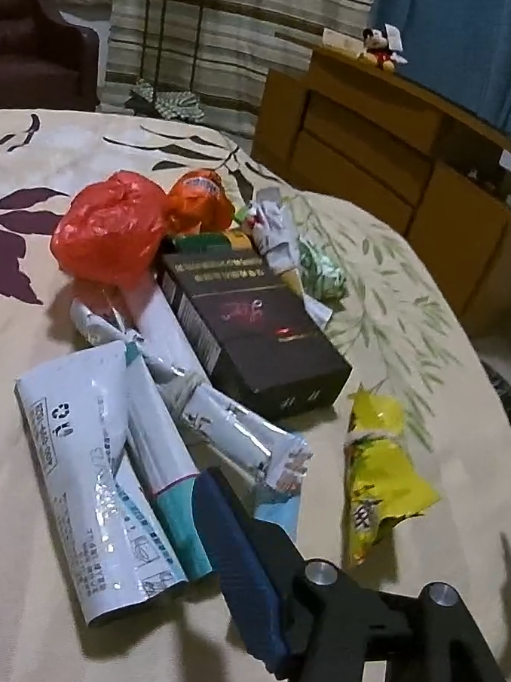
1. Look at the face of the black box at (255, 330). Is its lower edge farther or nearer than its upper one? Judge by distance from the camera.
Nearer.
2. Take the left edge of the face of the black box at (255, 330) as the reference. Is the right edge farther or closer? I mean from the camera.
Farther.
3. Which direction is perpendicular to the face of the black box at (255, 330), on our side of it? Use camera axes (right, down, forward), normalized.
(0.33, -0.71, -0.63)
